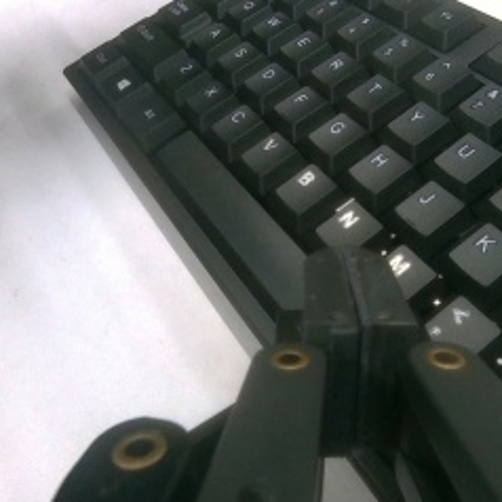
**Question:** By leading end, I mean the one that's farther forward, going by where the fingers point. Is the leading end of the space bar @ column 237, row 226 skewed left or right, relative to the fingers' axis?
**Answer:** left

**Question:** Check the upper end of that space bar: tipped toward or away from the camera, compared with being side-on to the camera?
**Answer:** away from the camera

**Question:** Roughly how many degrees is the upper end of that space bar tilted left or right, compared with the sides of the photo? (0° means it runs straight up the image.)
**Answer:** 39° left

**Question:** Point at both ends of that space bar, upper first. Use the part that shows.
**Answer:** column 170, row 142 and column 301, row 306

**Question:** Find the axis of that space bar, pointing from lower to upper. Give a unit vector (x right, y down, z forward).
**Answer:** x=-0.51, y=-0.65, z=0.57

